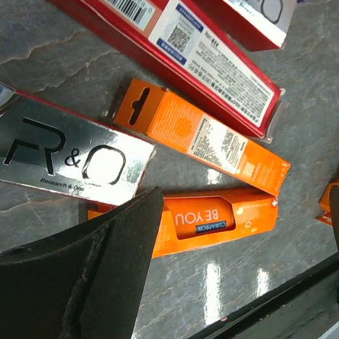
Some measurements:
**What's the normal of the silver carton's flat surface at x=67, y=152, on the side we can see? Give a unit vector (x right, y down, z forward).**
[0.46, 0.24, -0.85]

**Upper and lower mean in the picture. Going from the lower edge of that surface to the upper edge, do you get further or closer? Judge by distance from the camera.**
Closer

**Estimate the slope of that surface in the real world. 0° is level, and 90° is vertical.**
1°

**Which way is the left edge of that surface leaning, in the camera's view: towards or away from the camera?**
Towards

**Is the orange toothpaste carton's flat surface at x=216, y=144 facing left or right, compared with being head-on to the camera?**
Right

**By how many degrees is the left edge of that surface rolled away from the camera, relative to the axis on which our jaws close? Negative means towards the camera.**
-42

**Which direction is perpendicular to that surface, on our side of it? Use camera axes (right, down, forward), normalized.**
[0.45, 0.21, -0.87]

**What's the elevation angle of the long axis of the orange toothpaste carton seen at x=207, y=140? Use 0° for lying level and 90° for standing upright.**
1°

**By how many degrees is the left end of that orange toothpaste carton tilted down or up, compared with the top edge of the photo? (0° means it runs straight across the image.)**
Up by 28°

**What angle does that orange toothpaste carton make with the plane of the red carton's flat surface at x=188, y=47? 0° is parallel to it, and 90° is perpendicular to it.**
2°

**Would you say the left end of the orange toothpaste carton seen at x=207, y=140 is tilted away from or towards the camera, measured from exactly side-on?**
Towards

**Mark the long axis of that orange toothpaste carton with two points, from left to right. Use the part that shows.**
x=124, y=95 and x=284, y=181

